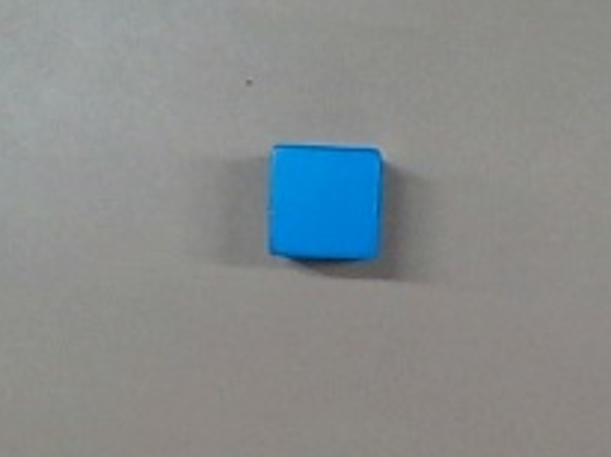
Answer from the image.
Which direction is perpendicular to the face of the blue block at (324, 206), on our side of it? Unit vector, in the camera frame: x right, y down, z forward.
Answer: (-0.02, 0.03, -1.00)
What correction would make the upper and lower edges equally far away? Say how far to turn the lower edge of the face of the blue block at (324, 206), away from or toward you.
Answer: 0°.
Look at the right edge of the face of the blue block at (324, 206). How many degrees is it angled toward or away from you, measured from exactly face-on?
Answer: 0°.
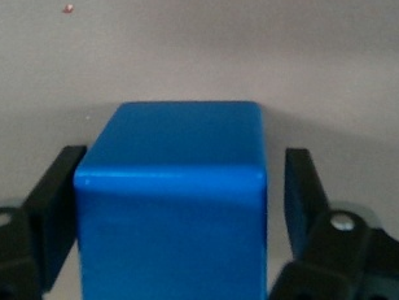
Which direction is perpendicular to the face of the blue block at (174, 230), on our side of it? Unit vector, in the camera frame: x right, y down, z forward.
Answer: (0.00, 0.42, -0.91)
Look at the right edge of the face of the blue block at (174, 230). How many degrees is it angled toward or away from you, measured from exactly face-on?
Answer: Toward by 3°.
